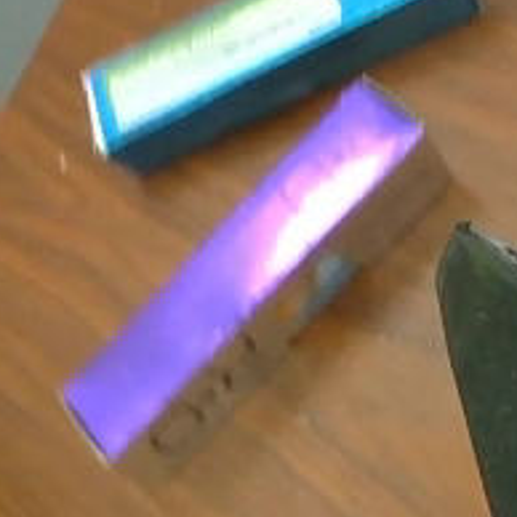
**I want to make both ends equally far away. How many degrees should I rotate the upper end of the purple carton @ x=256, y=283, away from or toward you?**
Turn it 3 deg away from me.

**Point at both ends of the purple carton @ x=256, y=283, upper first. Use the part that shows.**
x=406, y=111 and x=102, y=457

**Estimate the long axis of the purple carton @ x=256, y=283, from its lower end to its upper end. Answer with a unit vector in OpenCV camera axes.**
x=0.66, y=-0.75, z=-0.03

